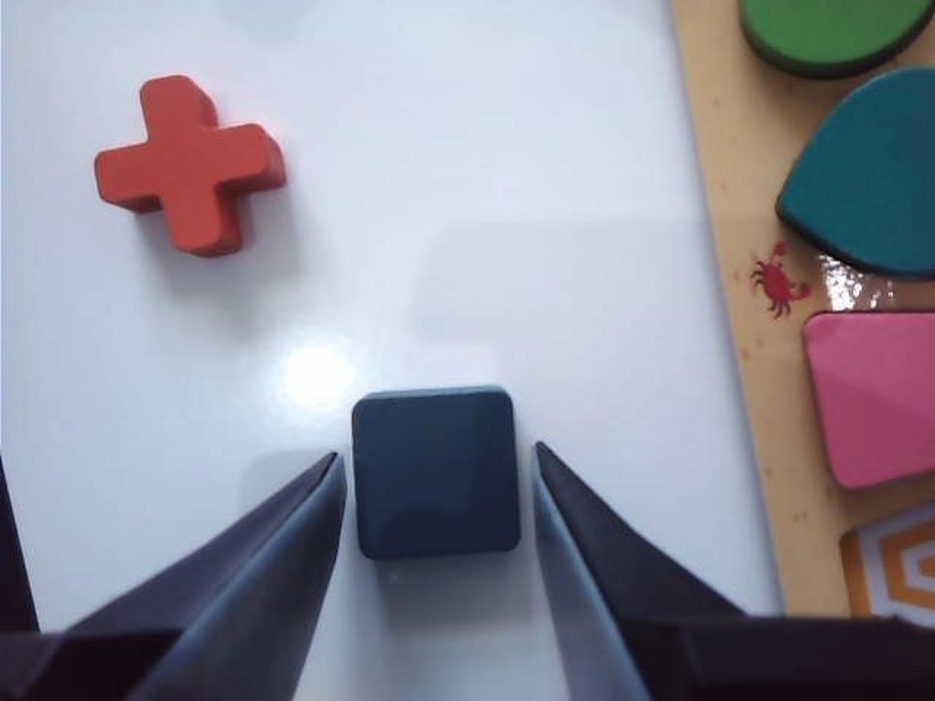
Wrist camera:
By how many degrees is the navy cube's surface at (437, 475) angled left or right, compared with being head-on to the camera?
Left by 4 deg.
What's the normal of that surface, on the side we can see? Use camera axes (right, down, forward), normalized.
x=-0.02, y=0.00, z=-1.00
